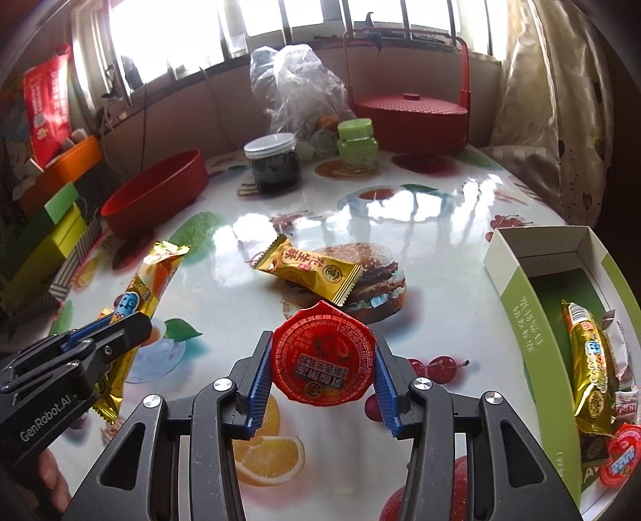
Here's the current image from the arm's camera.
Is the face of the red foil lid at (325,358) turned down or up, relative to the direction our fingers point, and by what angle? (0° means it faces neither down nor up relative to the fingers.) 26 degrees up
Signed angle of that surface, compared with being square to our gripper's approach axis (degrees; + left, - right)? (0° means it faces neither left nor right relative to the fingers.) 4
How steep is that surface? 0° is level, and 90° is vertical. 31 degrees
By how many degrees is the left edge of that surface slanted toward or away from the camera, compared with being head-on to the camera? 2 degrees away from the camera
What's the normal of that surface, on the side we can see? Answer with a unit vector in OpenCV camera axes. [-0.05, -0.24, -0.97]
